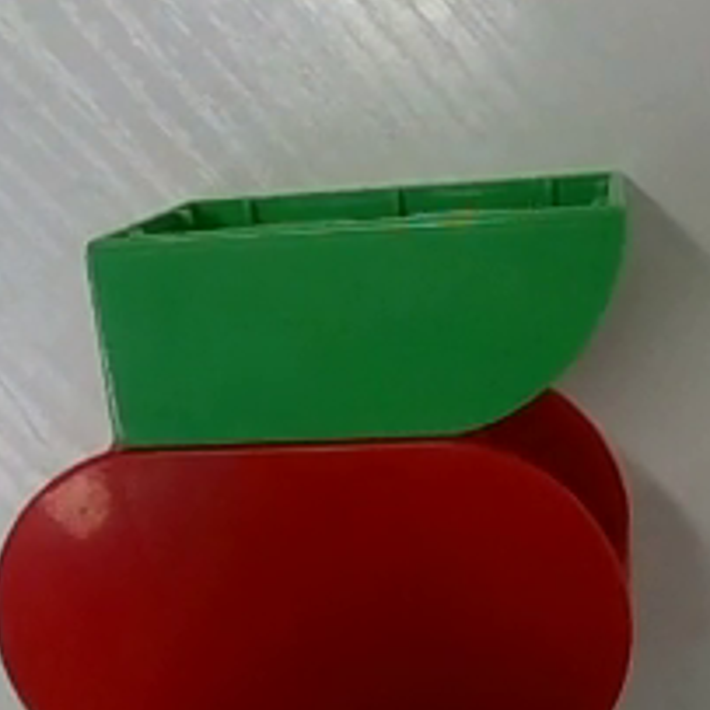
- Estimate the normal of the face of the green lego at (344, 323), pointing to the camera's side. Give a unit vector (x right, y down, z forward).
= [-0.17, 0.29, -0.94]
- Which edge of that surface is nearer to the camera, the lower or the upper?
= upper
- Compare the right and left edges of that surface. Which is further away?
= left
